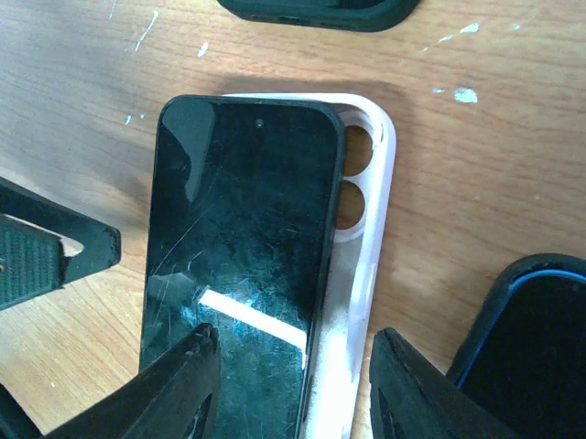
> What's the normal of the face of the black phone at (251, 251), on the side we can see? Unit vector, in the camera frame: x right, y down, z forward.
[-0.43, 0.09, -0.90]
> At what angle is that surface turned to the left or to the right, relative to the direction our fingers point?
left by 26°
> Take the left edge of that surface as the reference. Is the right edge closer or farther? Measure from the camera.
closer
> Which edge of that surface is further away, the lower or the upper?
lower
